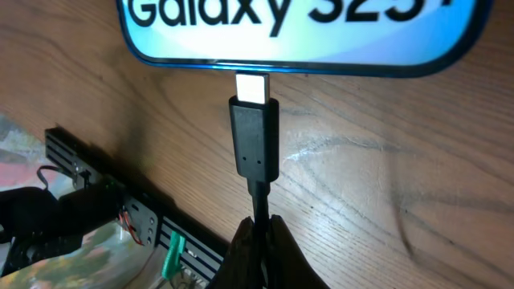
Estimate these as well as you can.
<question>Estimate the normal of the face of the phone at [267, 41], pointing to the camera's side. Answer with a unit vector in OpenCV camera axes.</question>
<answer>[-0.37, 0.38, -0.85]</answer>
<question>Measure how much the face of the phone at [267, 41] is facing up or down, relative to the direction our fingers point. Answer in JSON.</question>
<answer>{"direction": "none", "degrees": 0}</answer>
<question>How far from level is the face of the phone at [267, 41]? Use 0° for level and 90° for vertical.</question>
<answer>10 degrees</answer>
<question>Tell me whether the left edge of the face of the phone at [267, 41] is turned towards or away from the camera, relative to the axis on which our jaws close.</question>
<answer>away</answer>
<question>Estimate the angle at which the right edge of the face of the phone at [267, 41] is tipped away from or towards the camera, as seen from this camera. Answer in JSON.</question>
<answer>{"direction": "towards", "degrees": 20}</answer>
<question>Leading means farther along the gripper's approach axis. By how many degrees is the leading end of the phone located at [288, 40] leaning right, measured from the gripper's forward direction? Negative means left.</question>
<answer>-69</answer>
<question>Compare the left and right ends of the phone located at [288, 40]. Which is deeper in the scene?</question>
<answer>the left end</answer>
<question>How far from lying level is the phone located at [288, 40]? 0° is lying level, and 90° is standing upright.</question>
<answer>7 degrees</answer>
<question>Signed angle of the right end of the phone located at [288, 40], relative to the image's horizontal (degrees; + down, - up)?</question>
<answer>1</answer>
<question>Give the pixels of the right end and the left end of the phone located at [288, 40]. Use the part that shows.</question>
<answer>[479, 44] and [123, 39]</answer>
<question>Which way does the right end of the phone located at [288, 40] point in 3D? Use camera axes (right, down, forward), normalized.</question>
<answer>[0.93, 0.15, -0.33]</answer>
